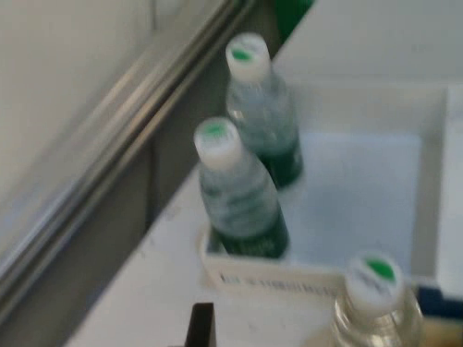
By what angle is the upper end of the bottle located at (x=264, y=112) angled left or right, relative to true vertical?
left by 4°
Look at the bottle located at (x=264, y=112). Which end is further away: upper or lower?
lower
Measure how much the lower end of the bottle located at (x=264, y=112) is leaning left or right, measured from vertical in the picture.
right by 19°
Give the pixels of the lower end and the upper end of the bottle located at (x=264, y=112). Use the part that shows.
(x=289, y=185) and (x=237, y=36)
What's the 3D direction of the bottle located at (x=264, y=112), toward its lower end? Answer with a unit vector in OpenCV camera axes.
(0.31, 0.70, 0.65)
